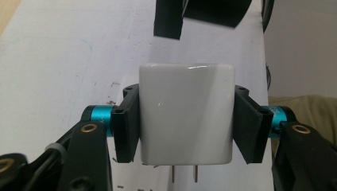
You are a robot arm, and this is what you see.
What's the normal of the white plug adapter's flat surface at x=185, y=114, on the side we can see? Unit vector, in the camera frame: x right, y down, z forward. [0.03, 0.08, -1.00]
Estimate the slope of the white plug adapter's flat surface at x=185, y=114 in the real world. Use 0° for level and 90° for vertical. 26 degrees.
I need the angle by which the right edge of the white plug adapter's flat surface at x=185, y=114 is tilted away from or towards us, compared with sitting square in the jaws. 2 degrees away.
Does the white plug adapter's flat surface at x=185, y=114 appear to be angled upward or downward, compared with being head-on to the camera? Down.
